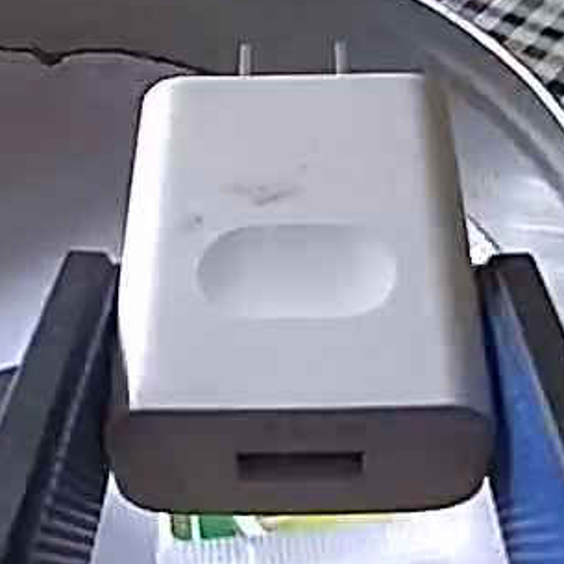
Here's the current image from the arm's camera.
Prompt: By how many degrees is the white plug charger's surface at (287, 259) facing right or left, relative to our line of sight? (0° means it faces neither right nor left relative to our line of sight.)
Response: 2 deg left

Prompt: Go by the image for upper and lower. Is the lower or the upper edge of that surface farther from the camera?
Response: upper

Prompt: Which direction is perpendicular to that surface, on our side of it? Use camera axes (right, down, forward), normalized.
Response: x=-0.03, y=-0.57, z=-0.82

